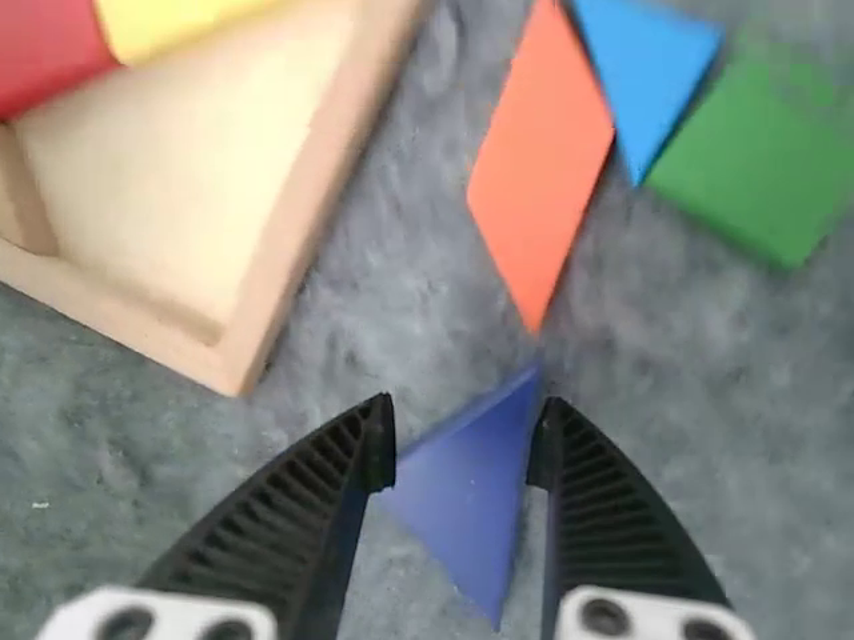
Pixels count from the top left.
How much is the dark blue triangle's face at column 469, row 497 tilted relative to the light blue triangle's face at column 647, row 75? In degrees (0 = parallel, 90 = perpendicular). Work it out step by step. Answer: Normal (right, down, forward): [-0.17, 0.09, -0.98]
Other normal: [-0.22, 0.11, -0.97]
Result: 3 deg.
